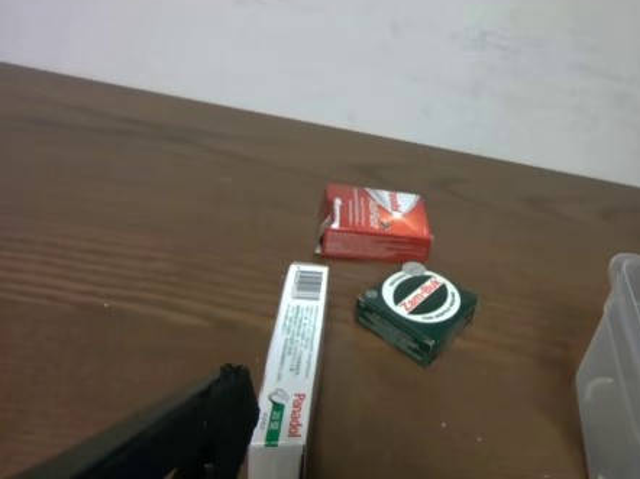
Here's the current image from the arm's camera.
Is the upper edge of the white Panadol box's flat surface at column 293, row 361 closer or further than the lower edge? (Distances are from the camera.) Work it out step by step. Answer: Normal (right, down, forward): [0.02, -0.82, -0.58]
Result: Further.
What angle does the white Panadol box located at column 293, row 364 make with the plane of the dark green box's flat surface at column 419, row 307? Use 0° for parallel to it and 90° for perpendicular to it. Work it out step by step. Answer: Ends: upper column 307, row 263; lower column 276, row 478
Axis, lower to upper (right, down, forward): [0.07, -0.58, 0.81]
Other normal: [0.04, -0.77, -0.63]
Result: 4°.
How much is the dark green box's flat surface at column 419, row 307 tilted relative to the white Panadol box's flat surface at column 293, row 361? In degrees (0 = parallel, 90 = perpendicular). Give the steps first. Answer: Normal (right, down, forward): [0.04, -0.77, -0.63]
Other normal: [0.02, -0.82, -0.58]
Result: 4°.
